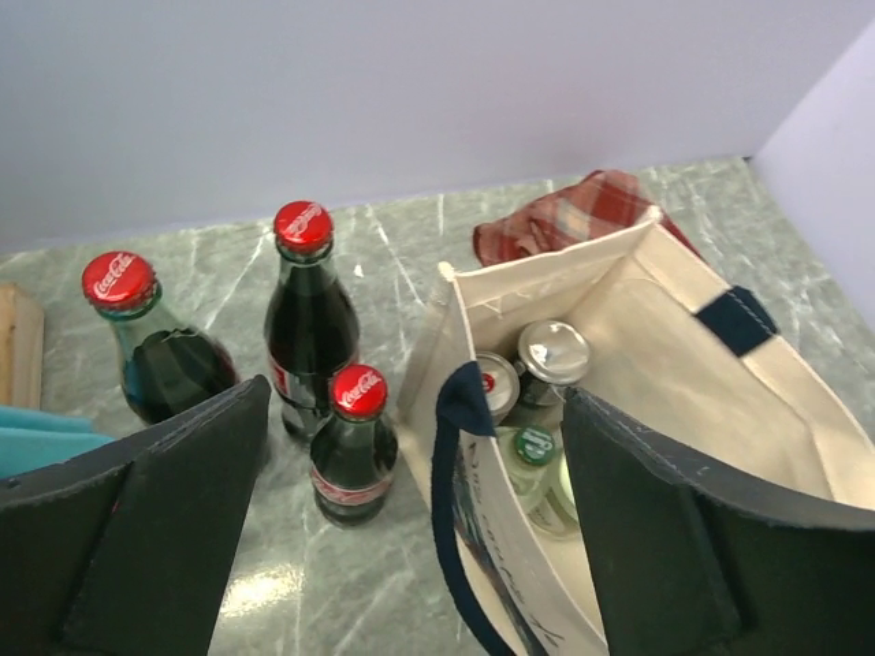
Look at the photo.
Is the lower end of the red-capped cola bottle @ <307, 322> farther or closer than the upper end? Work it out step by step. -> Ends: lower <307, 442>; upper <308, 201>
Axis, upper to lower (right, down, forward): [-0.19, 0.60, 0.77]
Result: Farther
